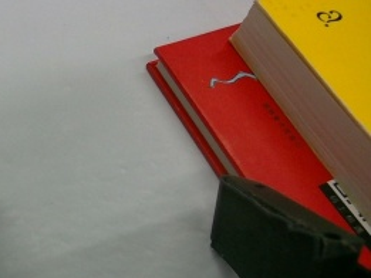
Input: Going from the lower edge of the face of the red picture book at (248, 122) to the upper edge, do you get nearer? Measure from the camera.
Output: No
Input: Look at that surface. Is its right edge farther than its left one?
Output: Yes
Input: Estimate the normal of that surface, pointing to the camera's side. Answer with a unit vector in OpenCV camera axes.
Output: x=0.30, y=-0.50, z=-0.81
